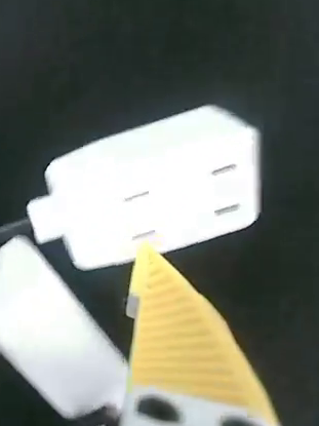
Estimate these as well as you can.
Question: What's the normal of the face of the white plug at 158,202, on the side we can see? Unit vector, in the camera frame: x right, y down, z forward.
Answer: [0.28, 0.44, -0.85]

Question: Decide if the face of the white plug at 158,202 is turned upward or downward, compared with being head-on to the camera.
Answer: Down.

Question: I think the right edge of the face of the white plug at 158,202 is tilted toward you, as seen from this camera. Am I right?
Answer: No.

